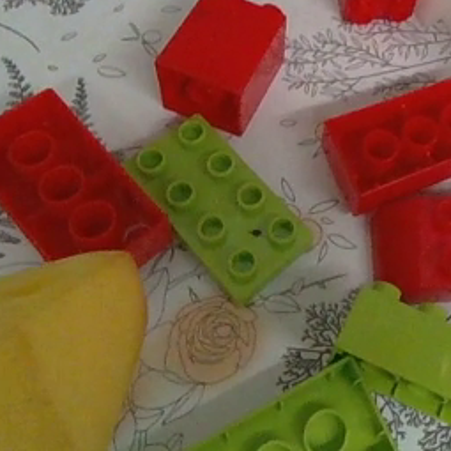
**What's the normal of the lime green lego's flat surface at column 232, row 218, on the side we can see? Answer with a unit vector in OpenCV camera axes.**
(-0.05, -0.35, -0.94)

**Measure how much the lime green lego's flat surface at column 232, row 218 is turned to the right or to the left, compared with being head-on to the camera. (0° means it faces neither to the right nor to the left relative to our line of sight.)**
left by 2 deg

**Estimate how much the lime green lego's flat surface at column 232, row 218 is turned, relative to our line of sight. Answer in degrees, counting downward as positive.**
-21

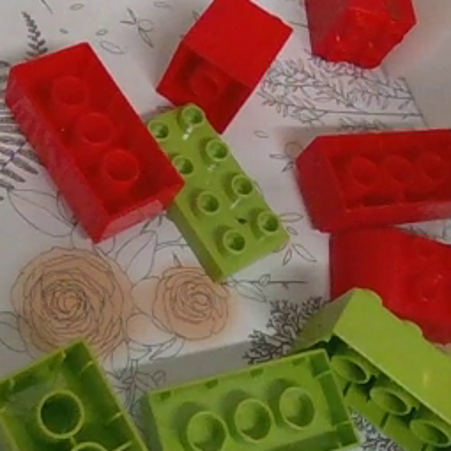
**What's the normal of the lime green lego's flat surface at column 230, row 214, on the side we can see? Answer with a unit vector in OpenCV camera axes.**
(0.36, -0.40, -0.85)

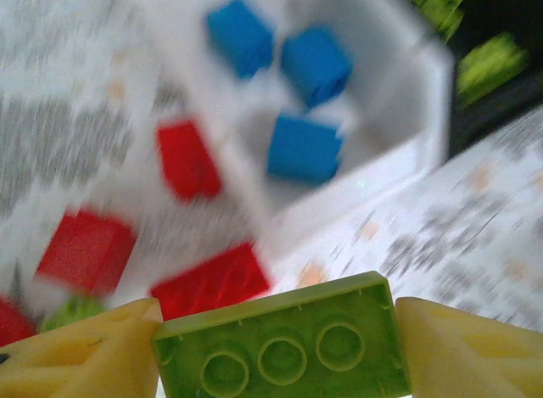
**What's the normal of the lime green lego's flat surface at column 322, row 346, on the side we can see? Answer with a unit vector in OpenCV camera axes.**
(-0.02, 0.02, -1.00)

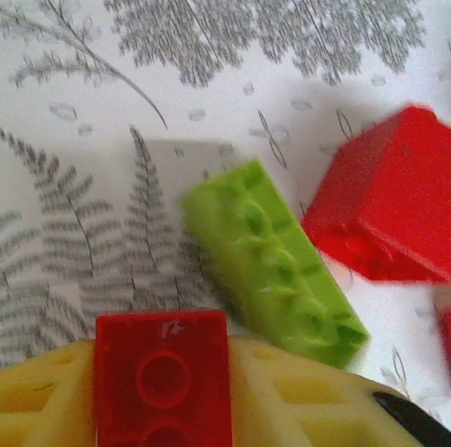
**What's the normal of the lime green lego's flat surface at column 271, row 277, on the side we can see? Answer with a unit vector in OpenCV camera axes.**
(0.29, -0.11, -0.95)

